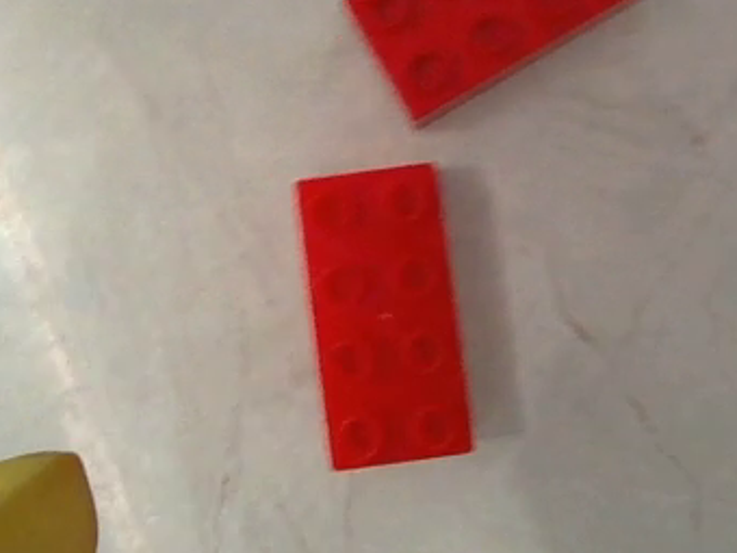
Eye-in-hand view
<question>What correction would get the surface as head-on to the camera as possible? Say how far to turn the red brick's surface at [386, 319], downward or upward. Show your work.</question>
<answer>Normal (right, down, forward): (-0.03, 0.04, -1.00)
Result: Turn it 5 degrees upward.</answer>
